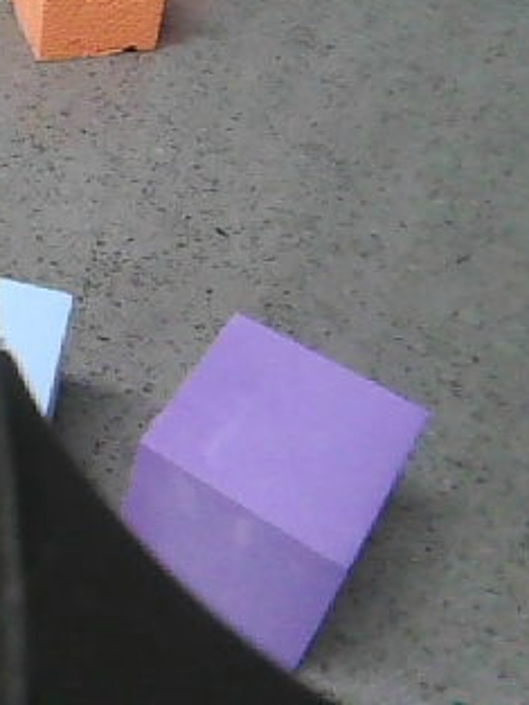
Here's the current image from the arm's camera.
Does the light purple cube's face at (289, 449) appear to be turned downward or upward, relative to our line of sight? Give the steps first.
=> Normal (right, down, forward): [0.23, -0.62, -0.75]
Result: up
